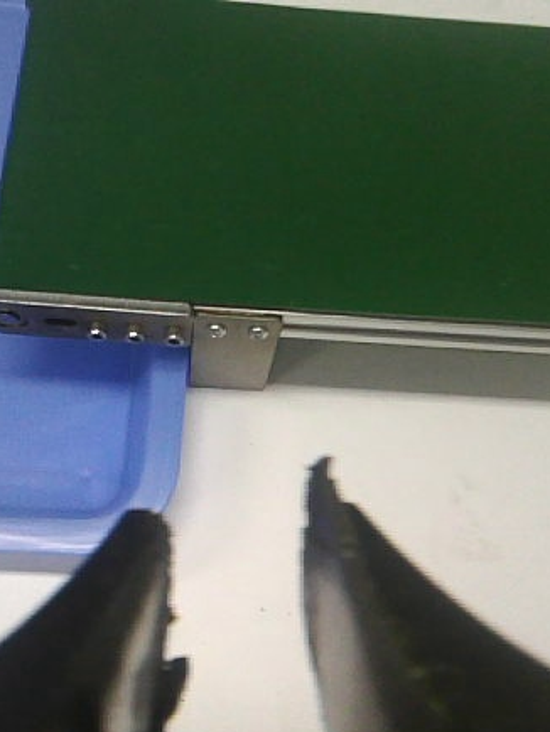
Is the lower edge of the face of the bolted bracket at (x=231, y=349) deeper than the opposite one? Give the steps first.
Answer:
Normal (right, down, forward): (-0.02, 0.92, -0.40)
Result: yes
